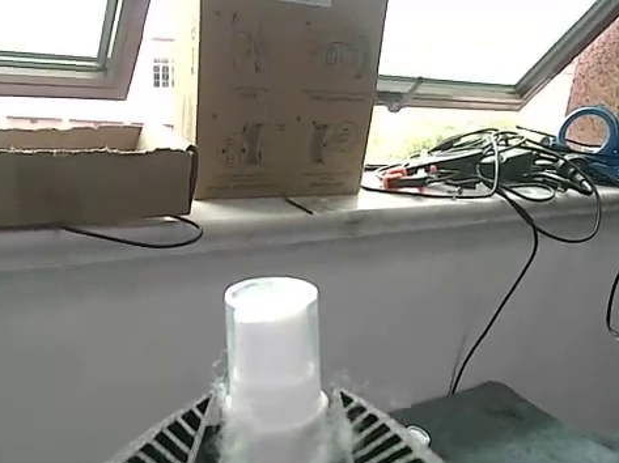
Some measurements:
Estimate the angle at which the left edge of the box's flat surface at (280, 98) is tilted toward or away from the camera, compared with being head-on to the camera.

28 deg toward

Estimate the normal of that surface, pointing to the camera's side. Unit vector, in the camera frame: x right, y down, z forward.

x=0.51, y=0.29, z=-0.81

